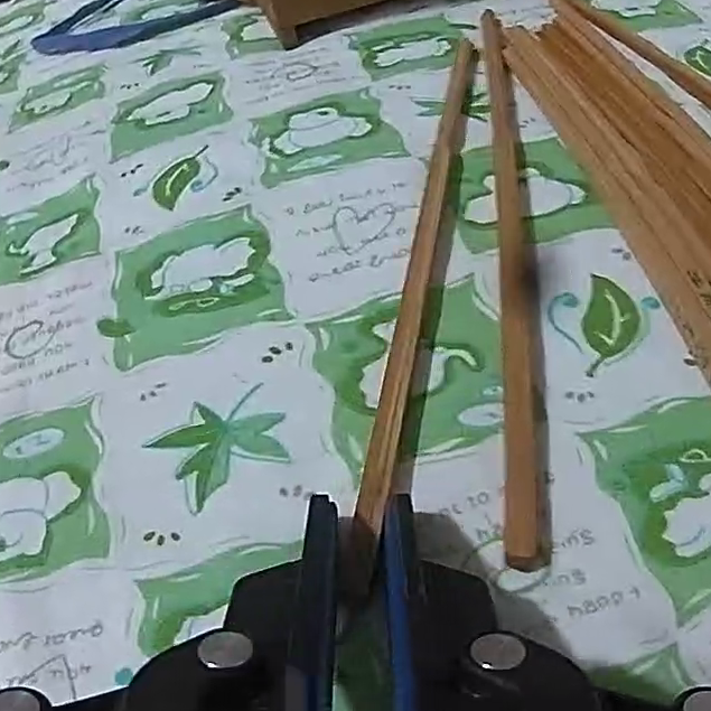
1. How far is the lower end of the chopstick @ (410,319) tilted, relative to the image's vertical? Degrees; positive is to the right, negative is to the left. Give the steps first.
Ends: lower (348,600); upper (466,38)
Result: -12
